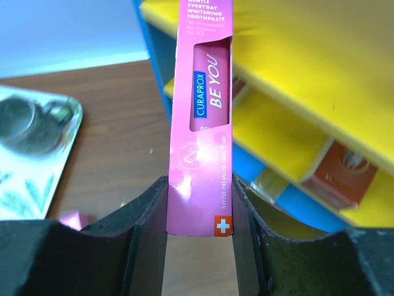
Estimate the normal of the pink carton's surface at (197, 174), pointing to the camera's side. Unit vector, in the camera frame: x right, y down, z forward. x=-0.05, y=-0.23, z=-0.97
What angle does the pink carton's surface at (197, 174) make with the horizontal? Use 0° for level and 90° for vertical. 8°.
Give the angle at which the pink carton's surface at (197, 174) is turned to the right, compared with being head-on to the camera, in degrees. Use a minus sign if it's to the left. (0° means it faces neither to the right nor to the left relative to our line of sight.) -3
